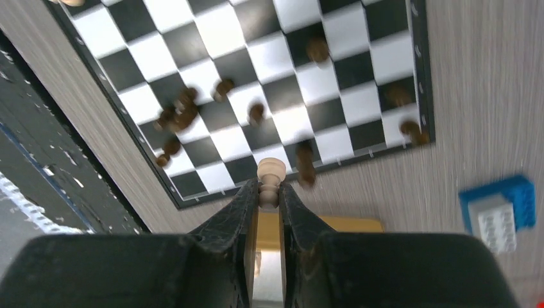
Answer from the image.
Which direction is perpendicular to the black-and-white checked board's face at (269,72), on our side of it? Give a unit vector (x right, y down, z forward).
[-0.04, 0.49, -0.87]
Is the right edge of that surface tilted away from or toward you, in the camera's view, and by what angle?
Toward by 3 deg.
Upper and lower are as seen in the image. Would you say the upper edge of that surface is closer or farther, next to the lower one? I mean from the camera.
Closer.
